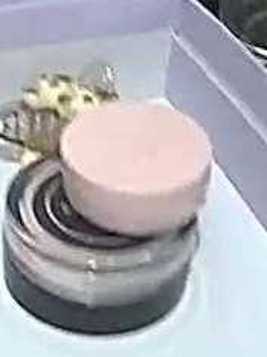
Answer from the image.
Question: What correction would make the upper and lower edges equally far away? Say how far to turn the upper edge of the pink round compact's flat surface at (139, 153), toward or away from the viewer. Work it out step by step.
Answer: Normal (right, down, forward): (0.07, -0.76, -0.65)
Result: turn it toward the viewer by 51 degrees

